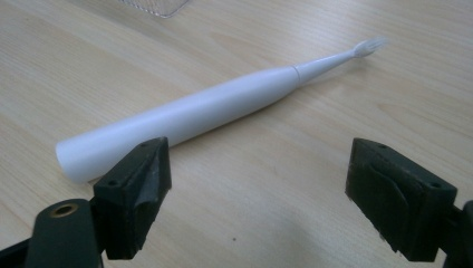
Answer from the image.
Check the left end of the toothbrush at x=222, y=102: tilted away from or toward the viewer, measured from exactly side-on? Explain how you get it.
Ends: left x=59, y=162; right x=385, y=42
Axis, right to left (right, down, forward): [-0.88, 0.37, -0.30]
Result: Toward.
